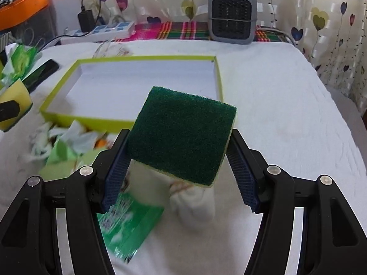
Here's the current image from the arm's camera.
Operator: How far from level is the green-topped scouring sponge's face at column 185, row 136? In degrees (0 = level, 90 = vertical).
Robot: 22 degrees
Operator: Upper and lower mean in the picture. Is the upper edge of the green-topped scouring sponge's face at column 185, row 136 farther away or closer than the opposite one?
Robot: farther away
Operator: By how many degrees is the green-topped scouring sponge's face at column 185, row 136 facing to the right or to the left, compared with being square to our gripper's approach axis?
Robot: 11 degrees left
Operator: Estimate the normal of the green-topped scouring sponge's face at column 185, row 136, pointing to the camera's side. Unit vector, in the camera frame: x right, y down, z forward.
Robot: [-0.10, -0.23, -0.97]
